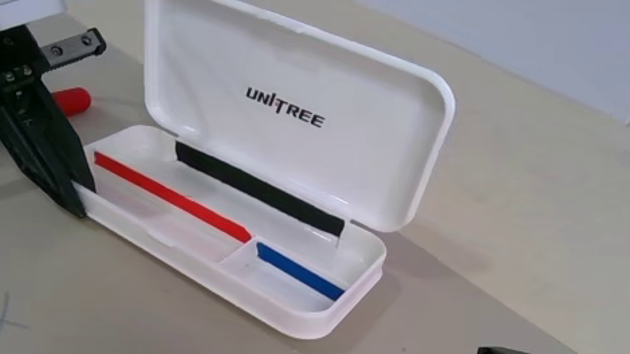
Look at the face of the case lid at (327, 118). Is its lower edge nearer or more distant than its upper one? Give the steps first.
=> Normal (right, down, forward): [-0.50, 0.34, -0.79]
Result: More distant.
